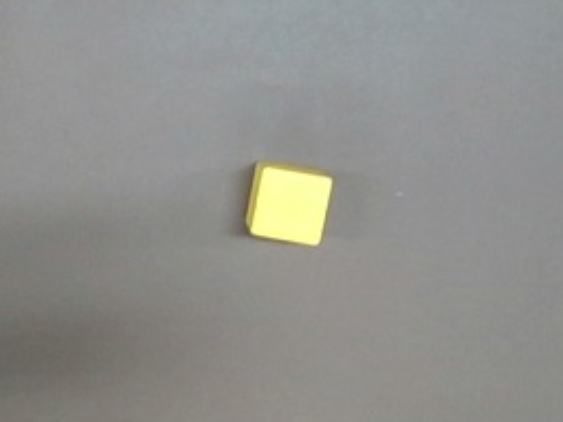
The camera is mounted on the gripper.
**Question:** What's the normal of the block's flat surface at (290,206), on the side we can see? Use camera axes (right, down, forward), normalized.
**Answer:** (0.13, 0.13, -0.98)

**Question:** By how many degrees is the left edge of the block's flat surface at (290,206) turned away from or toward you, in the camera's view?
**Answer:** 8 deg toward me

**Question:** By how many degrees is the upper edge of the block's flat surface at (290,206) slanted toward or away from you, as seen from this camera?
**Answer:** 7 deg toward me

